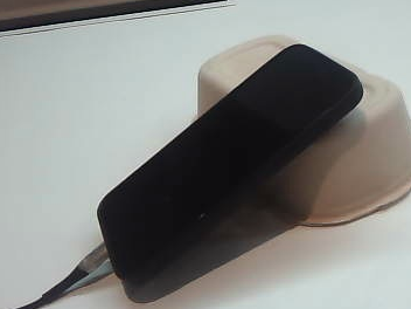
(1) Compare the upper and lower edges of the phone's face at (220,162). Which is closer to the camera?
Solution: lower
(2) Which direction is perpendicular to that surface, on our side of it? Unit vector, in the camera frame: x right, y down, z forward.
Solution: [-0.52, -0.58, -0.62]
